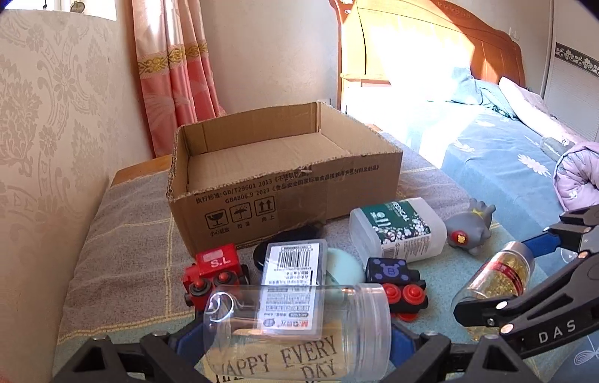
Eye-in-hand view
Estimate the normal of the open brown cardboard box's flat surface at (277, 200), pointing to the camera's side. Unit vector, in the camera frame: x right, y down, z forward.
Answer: (0.36, 0.51, -0.78)
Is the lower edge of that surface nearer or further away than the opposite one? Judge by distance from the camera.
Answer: further away
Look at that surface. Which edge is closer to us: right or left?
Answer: left
